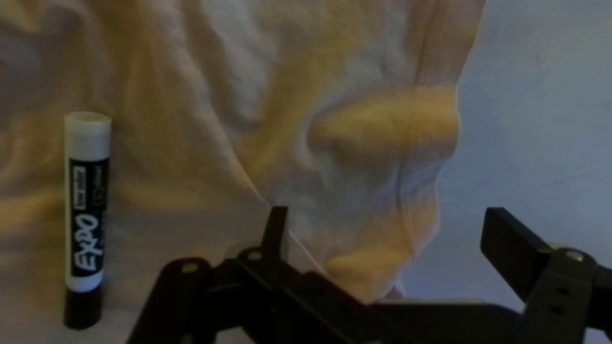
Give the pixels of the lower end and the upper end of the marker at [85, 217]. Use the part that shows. [82, 329] and [87, 111]
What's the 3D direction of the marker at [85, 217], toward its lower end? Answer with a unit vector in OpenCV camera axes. x=-0.22, y=0.91, z=0.36
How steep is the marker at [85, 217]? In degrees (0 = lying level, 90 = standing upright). 2°
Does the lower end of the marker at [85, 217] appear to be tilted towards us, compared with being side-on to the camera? no
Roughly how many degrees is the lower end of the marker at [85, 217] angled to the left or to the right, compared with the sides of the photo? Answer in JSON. {"direction": "left", "degrees": 1}
